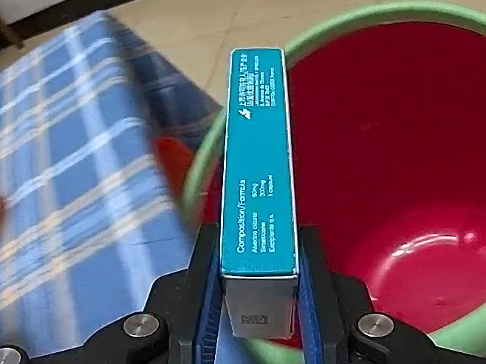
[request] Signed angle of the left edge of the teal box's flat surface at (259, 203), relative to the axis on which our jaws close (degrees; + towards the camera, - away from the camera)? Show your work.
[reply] Normal (right, down, forward): [-0.10, -0.66, -0.75]
Line between the fingertips: [1.00, 0.01, -0.04]
Result: -4
